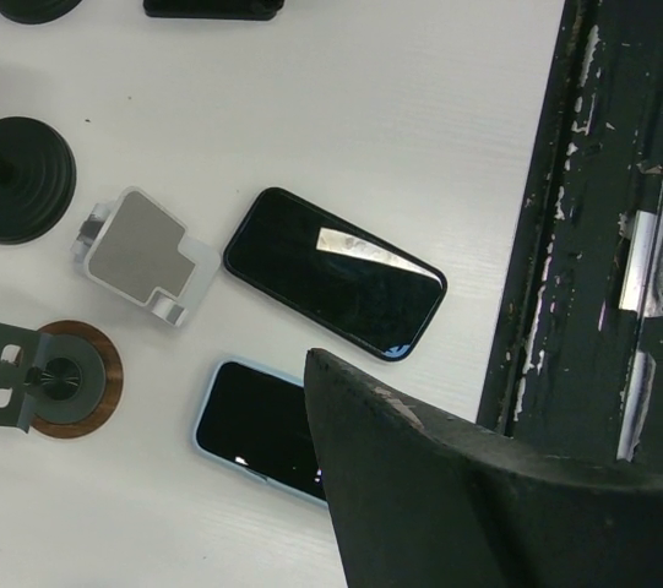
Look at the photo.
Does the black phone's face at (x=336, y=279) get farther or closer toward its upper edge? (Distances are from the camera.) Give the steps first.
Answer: Normal (right, down, forward): x=0.11, y=-0.15, z=-0.98
Result: farther
